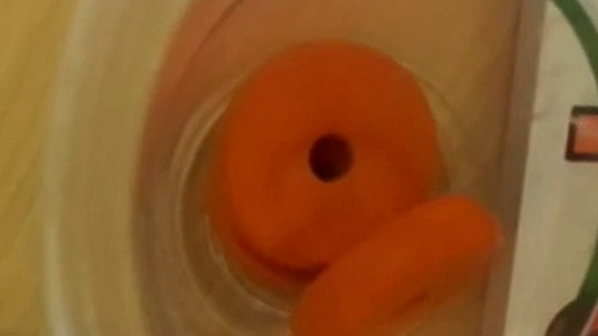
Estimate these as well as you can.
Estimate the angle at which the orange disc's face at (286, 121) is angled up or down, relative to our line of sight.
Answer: 5° up
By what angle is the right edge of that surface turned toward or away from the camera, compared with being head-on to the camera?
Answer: 9° away from the camera
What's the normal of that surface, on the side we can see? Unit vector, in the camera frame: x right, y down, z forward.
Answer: x=0.18, y=-0.05, z=-0.98
